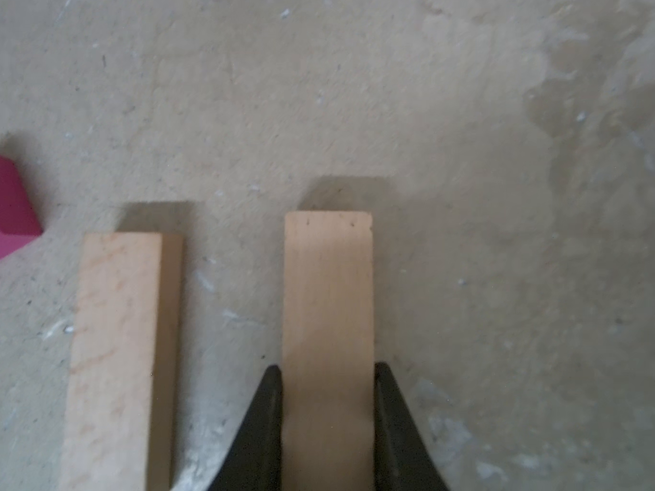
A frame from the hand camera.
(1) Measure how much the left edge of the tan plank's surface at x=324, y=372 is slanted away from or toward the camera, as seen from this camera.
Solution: 1° toward the camera
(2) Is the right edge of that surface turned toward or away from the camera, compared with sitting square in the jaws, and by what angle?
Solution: 0°
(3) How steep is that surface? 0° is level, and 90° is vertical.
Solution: 5°
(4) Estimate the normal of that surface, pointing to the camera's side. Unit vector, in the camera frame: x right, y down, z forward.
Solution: (0.03, -0.08, -1.00)
